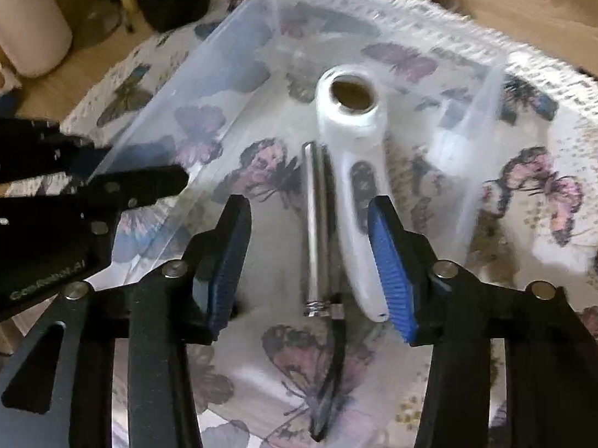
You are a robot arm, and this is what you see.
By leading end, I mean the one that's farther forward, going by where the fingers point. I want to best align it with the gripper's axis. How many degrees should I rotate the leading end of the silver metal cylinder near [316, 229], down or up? Turn it 45 degrees down.
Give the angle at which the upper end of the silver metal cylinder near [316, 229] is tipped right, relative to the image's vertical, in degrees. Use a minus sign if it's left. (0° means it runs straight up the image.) -1
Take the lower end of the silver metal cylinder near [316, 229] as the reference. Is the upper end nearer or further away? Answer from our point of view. Further away.
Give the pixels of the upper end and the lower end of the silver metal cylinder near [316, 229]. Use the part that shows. [314, 141] and [317, 316]
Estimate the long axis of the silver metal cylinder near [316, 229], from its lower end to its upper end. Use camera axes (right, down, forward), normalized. (0.00, -0.97, 0.24)
